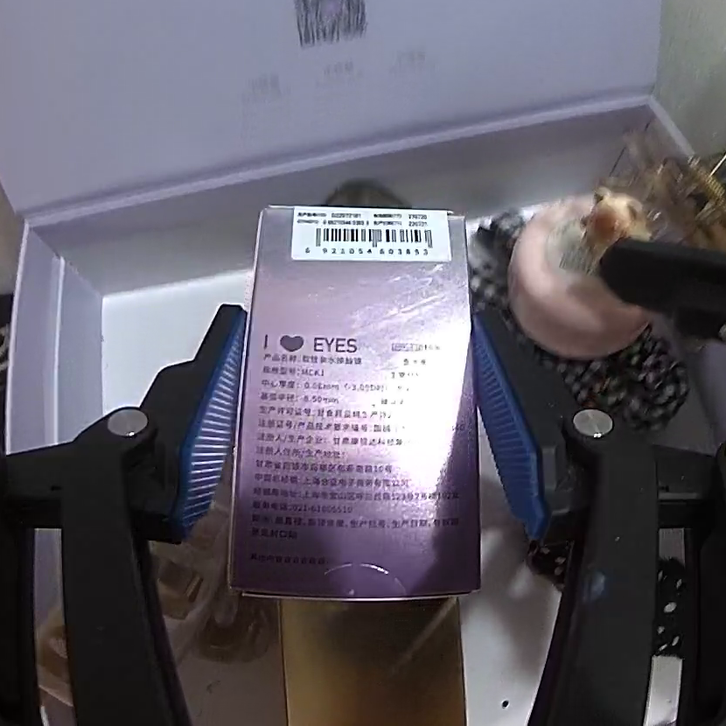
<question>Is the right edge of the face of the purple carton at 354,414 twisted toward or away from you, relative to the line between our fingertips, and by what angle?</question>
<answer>away by 3°</answer>
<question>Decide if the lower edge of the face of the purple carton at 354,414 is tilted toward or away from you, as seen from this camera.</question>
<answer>toward</answer>
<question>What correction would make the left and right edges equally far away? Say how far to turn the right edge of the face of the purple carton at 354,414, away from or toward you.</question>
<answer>turn it toward me by 4°</answer>
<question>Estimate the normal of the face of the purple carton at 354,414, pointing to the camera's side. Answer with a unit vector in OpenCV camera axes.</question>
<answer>x=0.08, y=-0.25, z=-0.96</answer>
